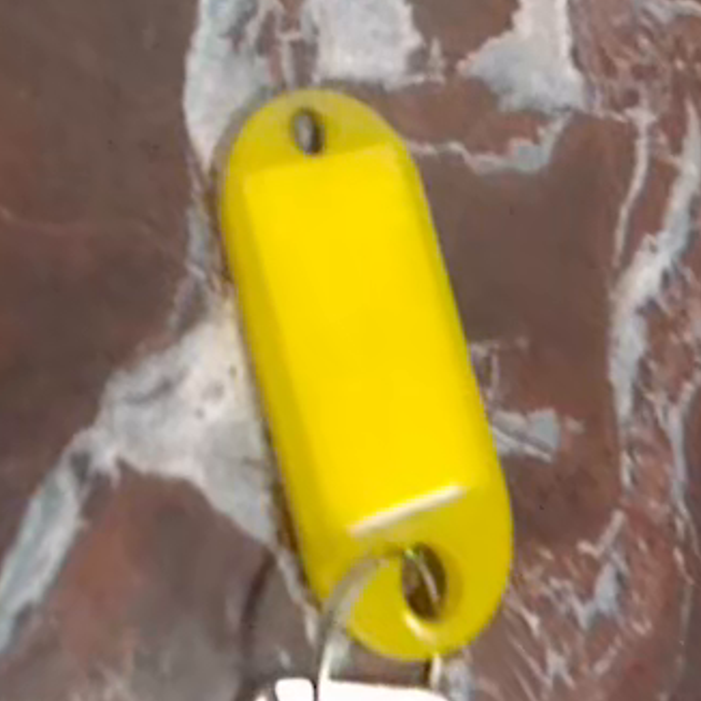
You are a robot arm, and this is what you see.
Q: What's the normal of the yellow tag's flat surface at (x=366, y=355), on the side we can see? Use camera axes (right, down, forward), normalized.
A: [0.51, -0.18, -0.84]
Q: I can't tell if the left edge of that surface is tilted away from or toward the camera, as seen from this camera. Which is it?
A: toward the camera
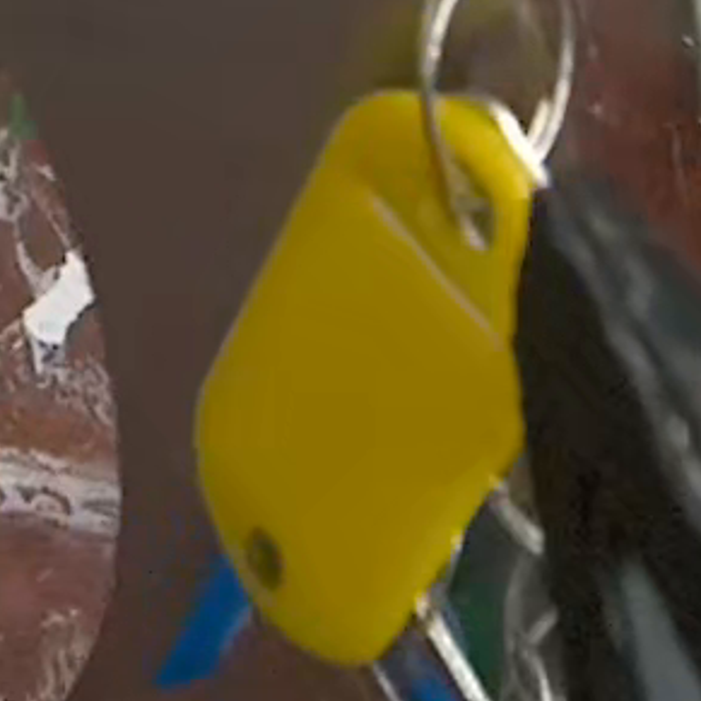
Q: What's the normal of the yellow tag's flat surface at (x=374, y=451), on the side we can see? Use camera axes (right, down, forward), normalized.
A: [-0.38, 0.47, -0.80]
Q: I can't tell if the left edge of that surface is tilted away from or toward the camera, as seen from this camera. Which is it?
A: away from the camera
